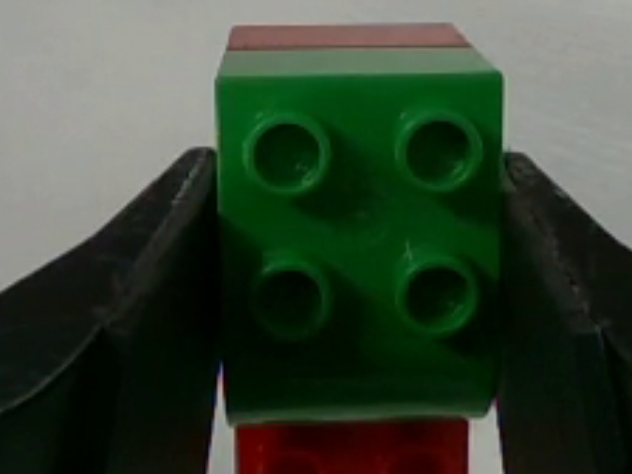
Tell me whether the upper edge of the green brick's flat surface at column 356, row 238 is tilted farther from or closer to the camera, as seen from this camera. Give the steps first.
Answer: Normal (right, down, forward): (-0.04, 0.24, -0.97)
Result: closer
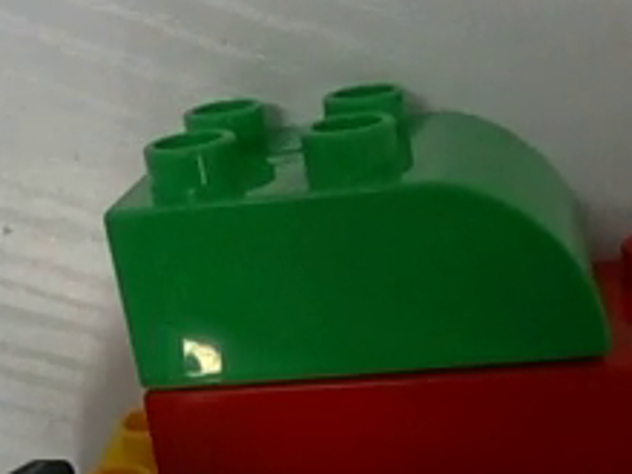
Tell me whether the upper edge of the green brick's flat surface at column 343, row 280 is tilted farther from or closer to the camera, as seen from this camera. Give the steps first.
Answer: Normal (right, down, forward): (-0.09, 0.25, -0.96)
Result: closer
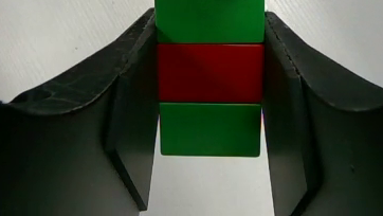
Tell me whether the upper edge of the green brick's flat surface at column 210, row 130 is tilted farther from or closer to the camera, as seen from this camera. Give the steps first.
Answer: Normal (right, down, forward): (-0.05, 0.54, -0.84)
Result: closer
